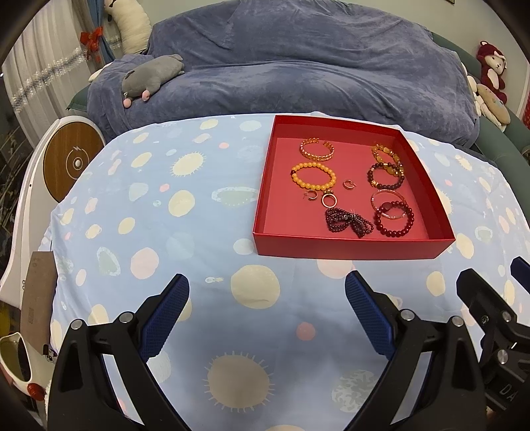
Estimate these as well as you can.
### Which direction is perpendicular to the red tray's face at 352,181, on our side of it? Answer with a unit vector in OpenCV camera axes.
x=-0.07, y=-0.59, z=-0.81

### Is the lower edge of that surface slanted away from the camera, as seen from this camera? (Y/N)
N

